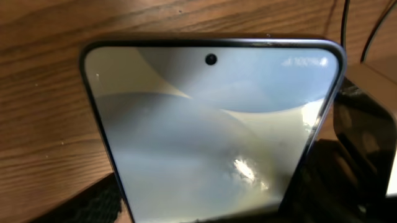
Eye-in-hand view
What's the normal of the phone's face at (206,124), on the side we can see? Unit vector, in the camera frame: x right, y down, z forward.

(0.01, 0.46, -0.89)

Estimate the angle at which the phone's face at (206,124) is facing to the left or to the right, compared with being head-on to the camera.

3° to the right.

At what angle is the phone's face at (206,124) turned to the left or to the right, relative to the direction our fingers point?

1° to the right.

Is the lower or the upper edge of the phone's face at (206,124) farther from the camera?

The lower edge.

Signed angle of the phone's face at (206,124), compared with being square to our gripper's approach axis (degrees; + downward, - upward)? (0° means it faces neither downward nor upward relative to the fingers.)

1

